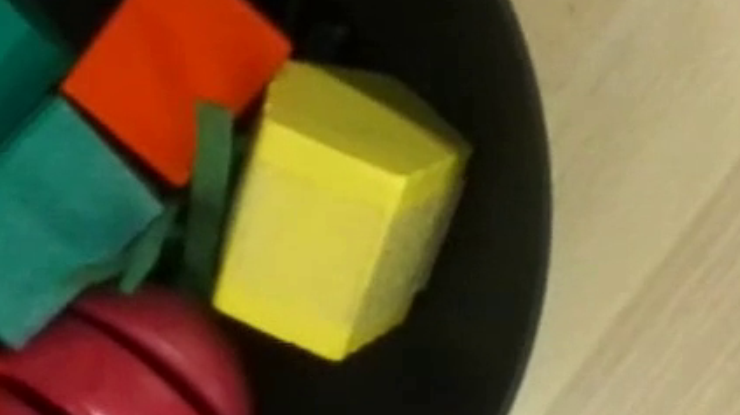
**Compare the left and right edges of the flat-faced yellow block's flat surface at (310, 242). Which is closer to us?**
right

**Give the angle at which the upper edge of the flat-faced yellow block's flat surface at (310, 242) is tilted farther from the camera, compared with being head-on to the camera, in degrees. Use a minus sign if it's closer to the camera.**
-19

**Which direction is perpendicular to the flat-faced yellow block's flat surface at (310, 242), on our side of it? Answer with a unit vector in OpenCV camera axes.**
[-0.16, 0.30, -0.94]

